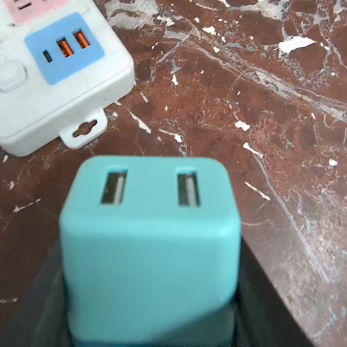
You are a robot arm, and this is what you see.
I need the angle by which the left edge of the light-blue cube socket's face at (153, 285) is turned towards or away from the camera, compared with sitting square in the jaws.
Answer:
2 degrees away
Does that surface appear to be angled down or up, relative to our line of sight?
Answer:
down
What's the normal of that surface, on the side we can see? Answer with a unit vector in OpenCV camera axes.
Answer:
[0.02, 0.51, -0.86]
